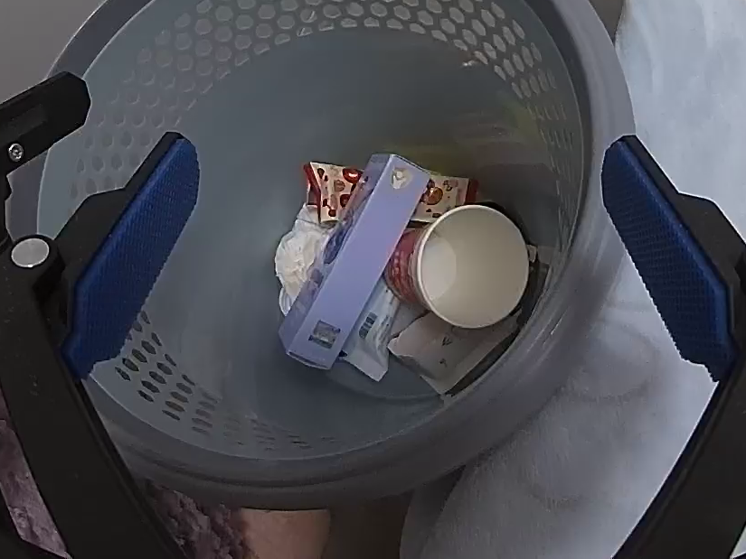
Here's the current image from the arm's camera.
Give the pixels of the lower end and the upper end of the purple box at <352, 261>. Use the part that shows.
<296, 360> and <406, 159>
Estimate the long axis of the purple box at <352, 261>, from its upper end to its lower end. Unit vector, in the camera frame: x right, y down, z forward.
(-0.46, 0.89, 0.06)
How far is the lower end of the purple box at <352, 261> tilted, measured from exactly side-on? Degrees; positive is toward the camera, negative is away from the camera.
-3
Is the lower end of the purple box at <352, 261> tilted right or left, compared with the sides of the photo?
left
